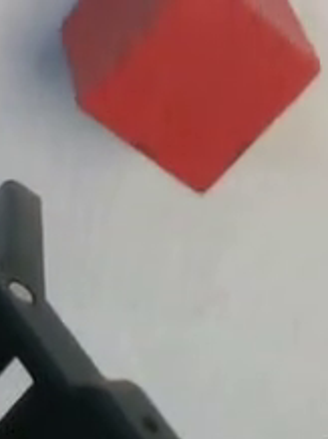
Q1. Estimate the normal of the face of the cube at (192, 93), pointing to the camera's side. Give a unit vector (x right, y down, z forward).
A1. x=0.16, y=0.61, z=-0.78

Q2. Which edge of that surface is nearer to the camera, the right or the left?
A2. Left

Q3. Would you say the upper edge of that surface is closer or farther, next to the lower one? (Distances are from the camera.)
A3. Closer

